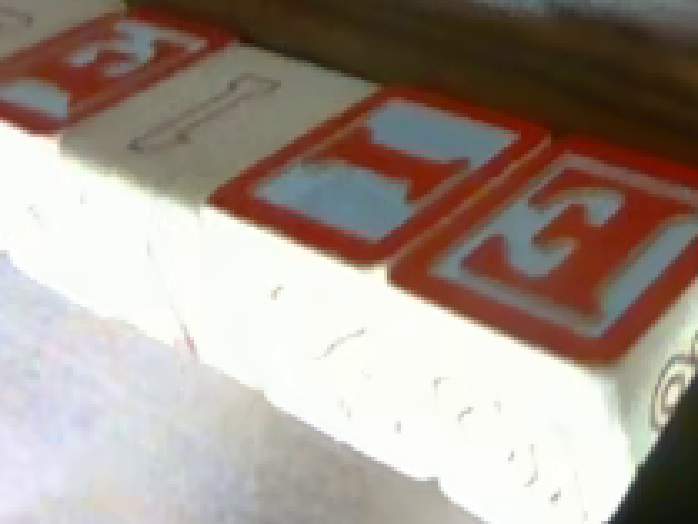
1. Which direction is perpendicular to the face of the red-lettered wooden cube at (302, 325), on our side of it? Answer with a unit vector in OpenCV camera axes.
x=-0.72, y=0.53, z=-0.45
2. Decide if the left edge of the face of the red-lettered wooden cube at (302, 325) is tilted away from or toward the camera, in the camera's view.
Away
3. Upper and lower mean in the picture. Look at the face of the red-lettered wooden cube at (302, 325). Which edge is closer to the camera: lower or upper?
Upper
